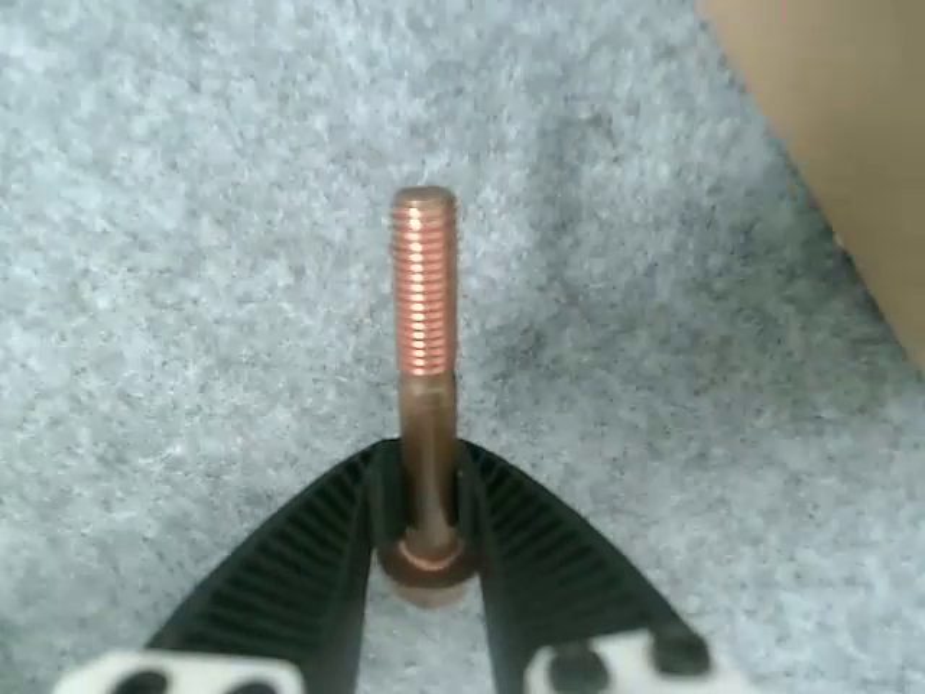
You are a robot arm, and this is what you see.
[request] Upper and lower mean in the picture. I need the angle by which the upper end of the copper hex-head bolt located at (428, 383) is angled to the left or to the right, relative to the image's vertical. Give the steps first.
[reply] Ends: upper (424, 187); lower (432, 586)
Result: 1° to the left.
